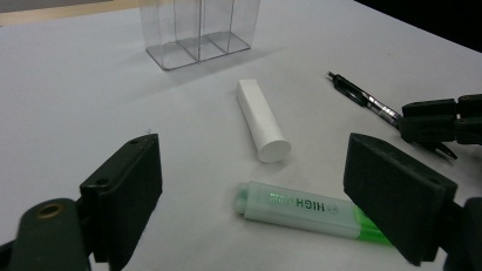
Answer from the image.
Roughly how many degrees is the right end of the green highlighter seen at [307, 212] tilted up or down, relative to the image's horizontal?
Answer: 13° down
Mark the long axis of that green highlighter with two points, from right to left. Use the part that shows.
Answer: [393, 231] and [235, 196]
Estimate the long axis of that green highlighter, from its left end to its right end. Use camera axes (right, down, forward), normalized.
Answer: [0.98, 0.21, -0.01]
